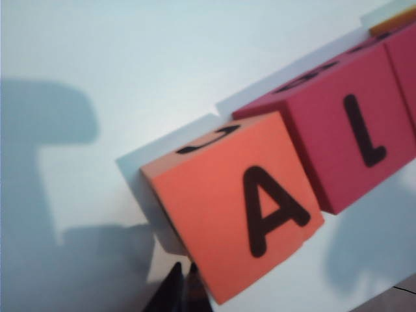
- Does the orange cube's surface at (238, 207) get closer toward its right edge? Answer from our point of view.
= no
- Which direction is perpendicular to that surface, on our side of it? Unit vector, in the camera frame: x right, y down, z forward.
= (0.29, 0.03, -0.96)
